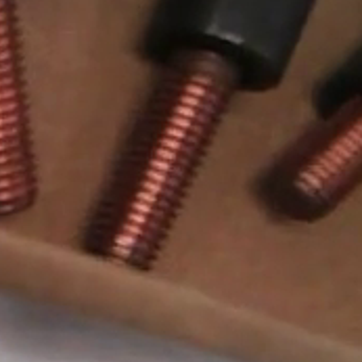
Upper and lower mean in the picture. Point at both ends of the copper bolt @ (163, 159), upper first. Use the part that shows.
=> (214, 52) and (114, 261)
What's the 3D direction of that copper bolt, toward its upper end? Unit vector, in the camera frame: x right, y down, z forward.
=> [0.41, -0.91, 0.10]
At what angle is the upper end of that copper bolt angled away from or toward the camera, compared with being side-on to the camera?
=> 7 degrees away from the camera
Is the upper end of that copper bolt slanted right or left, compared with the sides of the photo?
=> Right
